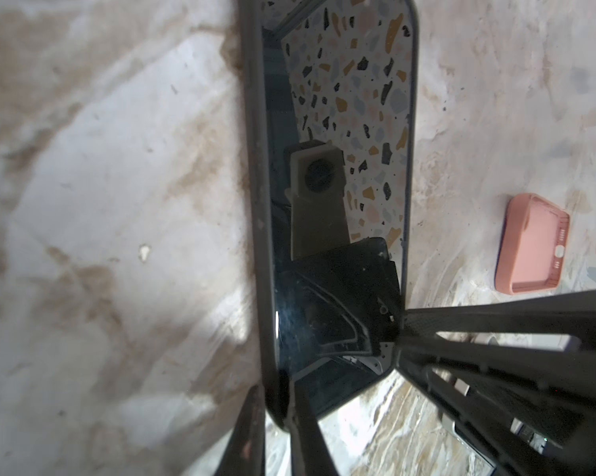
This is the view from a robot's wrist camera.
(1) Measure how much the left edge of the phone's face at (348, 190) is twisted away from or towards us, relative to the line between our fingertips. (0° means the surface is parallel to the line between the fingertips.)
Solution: Towards us by 26 degrees
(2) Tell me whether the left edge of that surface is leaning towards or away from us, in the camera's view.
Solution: Towards us
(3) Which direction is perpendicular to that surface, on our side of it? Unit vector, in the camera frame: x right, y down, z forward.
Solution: x=0.51, y=0.11, z=-0.85
